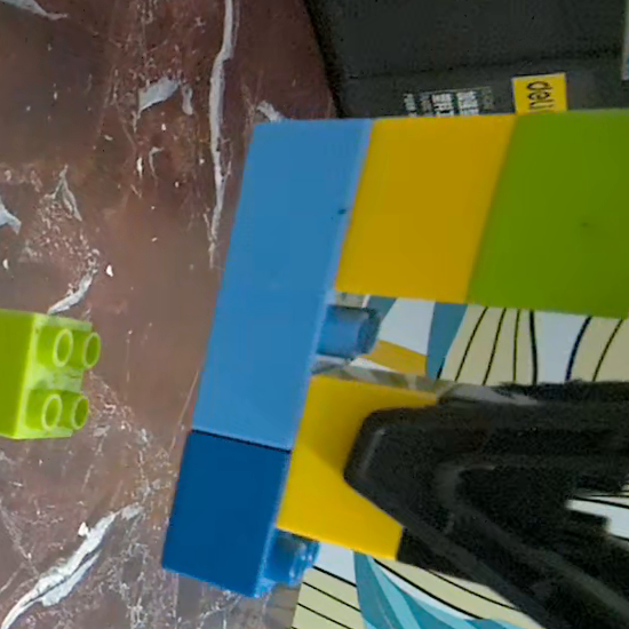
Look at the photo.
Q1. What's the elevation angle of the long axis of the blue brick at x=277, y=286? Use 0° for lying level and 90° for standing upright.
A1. 4 degrees

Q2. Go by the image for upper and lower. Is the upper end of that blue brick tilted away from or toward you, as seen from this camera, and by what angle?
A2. toward by 1 degree

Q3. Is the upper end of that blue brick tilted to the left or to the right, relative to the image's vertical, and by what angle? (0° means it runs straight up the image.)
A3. right by 15 degrees

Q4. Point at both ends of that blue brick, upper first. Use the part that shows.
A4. x=320, y=120 and x=237, y=440

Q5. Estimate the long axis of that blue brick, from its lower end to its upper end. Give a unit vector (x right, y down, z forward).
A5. x=0.19, y=-0.98, z=-0.03

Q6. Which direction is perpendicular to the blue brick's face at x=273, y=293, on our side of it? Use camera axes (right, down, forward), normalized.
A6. x=-0.20, y=-0.01, z=-0.98

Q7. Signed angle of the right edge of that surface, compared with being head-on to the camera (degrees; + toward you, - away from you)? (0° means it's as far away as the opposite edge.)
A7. 13

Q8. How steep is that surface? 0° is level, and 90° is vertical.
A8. 88 degrees

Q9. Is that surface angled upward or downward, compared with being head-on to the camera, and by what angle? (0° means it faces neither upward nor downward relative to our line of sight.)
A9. up by 1 degree

